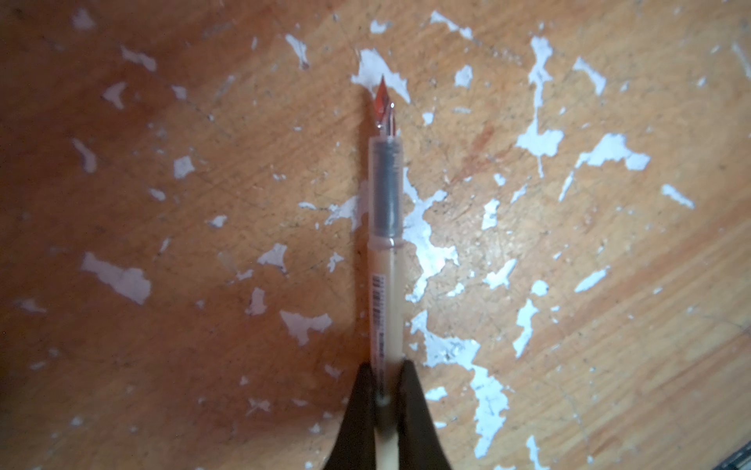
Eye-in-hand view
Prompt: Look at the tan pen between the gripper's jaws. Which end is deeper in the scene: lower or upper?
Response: Lower

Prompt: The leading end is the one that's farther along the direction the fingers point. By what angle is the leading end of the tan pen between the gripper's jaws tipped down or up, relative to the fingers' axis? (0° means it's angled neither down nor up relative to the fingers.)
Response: 72 deg up

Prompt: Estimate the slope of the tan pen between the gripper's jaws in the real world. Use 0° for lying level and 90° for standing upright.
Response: 2 deg

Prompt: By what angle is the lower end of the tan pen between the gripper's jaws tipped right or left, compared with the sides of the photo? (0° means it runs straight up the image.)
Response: 0 deg

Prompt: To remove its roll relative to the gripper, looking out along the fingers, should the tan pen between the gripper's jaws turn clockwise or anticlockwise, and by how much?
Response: Turn it 1 deg clockwise

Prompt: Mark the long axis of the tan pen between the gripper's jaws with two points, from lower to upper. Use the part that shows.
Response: (387,469) and (384,77)

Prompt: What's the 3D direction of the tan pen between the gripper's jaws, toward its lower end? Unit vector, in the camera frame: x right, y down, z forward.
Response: x=0.01, y=0.98, z=0.18

